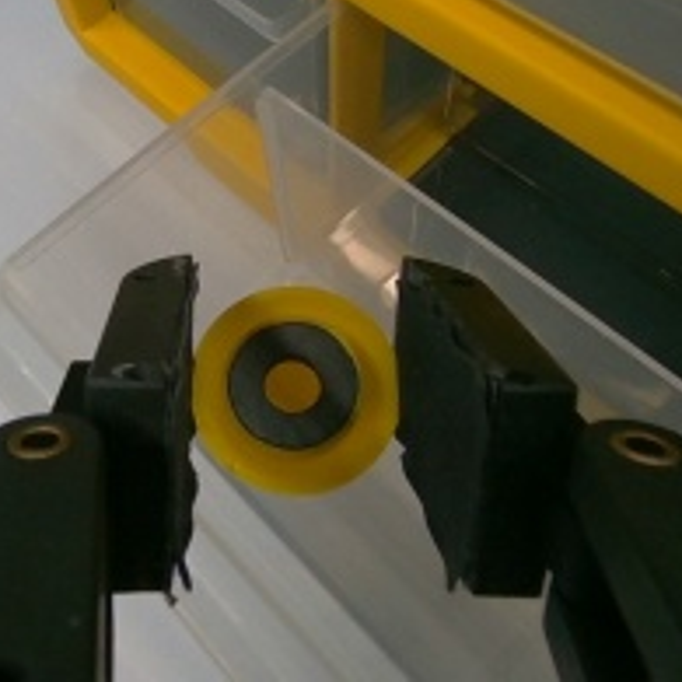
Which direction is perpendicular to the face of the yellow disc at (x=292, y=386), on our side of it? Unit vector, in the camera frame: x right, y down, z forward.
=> (0.11, -0.19, -0.97)
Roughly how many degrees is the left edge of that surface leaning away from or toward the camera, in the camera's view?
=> 3 deg toward
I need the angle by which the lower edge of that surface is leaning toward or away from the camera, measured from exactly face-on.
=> 8 deg toward
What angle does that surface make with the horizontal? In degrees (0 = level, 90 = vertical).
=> 14 deg
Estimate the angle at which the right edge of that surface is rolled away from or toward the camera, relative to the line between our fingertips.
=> 3 deg toward
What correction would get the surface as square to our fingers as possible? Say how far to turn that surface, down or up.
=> turn it 35 deg down
